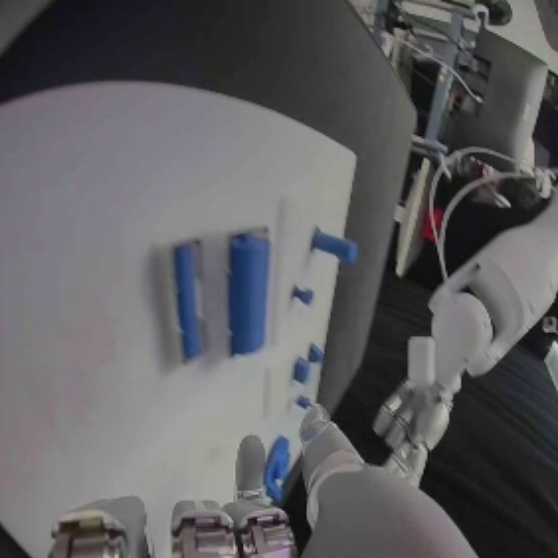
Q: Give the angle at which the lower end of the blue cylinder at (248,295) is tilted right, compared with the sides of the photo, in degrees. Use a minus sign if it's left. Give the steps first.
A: Ends: lower (250,354); upper (247,234)
Result: 1
